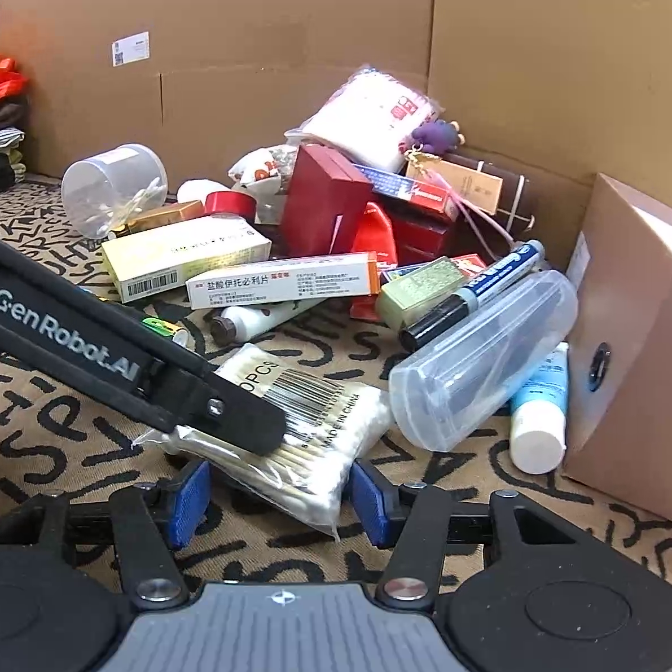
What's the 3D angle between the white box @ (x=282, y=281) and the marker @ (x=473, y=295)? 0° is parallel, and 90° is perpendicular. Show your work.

Ends: left (x=187, y=291); right (x=378, y=274)
Axis, right to left (right, down, forward): x=-0.99, y=0.06, z=0.09
Other ends: right (x=541, y=243); left (x=402, y=346)
Other axis, left to right: x=0.76, y=-0.48, z=0.43
Result: 42°.

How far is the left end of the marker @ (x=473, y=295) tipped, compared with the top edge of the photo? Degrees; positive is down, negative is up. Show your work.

Ends: left (x=402, y=346); right (x=541, y=243)
Result: 37

